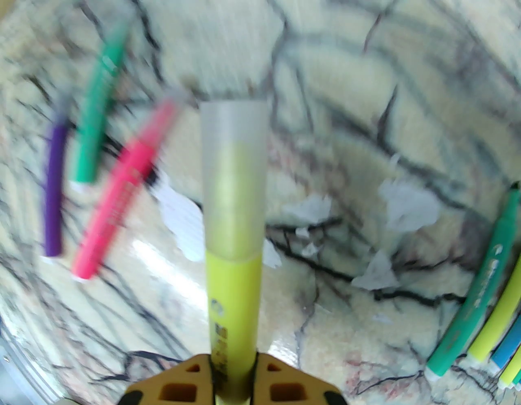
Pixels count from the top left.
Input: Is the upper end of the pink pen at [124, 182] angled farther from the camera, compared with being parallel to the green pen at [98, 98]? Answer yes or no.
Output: No
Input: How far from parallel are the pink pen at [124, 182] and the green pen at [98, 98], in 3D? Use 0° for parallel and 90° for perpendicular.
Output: 27°
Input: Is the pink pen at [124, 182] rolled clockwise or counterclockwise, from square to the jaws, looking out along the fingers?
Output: Clockwise
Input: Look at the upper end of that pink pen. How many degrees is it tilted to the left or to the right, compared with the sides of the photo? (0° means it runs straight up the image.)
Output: To the right by 28°
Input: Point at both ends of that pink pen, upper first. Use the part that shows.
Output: [181, 89] and [78, 280]
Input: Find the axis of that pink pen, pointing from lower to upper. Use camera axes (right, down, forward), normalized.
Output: [0.55, -0.83, -0.04]
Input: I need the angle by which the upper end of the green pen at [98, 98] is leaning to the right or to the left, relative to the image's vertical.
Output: To the right by 14°
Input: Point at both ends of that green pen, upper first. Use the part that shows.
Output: [126, 11] and [83, 190]
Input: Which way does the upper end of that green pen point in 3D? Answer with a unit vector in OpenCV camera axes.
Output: [0.11, -0.99, 0.00]
